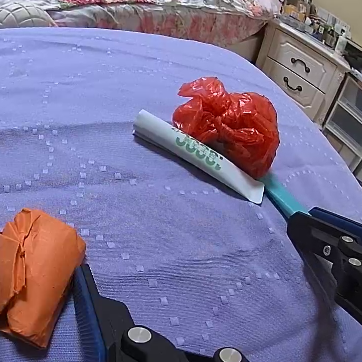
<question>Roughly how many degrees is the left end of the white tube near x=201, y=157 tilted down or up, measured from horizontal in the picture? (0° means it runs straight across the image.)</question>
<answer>32 degrees up.</answer>
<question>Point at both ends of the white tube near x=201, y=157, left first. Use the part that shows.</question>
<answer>x=135, y=119 and x=263, y=198</answer>
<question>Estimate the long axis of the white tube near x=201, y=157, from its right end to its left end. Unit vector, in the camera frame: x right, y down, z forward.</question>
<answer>(-0.86, -0.51, 0.01)</answer>
